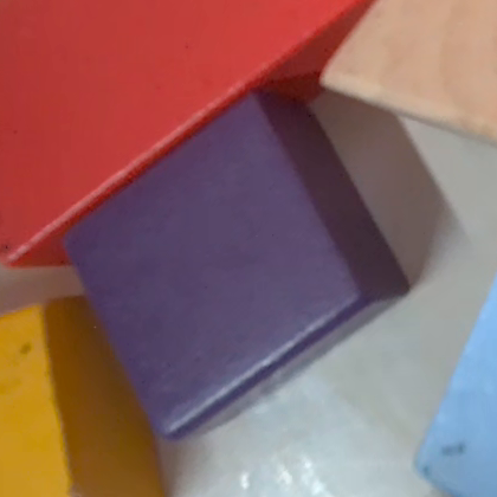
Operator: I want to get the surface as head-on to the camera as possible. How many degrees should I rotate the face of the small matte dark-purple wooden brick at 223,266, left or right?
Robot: turn it 34 deg right
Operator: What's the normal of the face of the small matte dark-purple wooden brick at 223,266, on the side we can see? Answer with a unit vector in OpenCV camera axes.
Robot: [-0.53, 0.01, -0.85]
